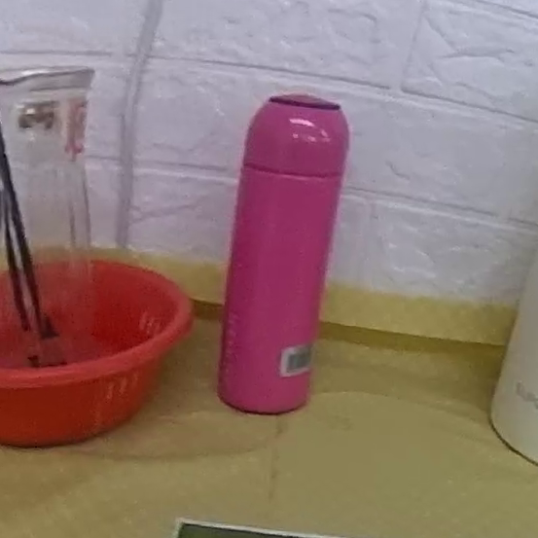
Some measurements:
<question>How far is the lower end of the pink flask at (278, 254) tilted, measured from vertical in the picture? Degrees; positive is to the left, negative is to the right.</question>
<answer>7</answer>
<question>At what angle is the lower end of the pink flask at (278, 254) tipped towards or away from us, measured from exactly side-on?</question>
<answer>away by 15 deg</answer>
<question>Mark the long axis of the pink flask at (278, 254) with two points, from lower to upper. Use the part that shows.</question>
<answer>(263, 415) and (303, 95)</answer>
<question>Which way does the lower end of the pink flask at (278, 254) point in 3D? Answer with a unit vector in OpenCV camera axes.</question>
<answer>[-0.09, 0.96, 0.26]</answer>
